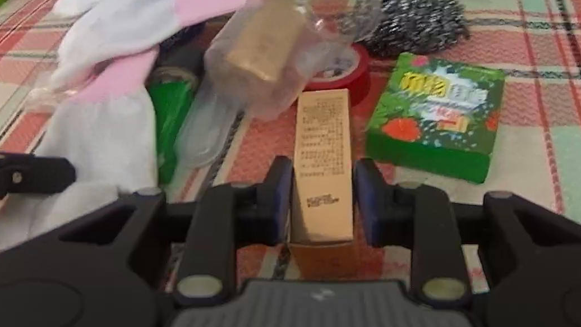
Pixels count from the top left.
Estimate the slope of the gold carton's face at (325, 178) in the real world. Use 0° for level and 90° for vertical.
5 degrees
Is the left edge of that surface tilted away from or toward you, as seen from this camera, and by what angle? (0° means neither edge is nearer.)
Away by 7 degrees
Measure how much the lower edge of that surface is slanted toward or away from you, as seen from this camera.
Toward by 30 degrees
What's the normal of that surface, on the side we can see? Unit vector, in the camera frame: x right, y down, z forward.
[-0.16, -0.53, -0.83]
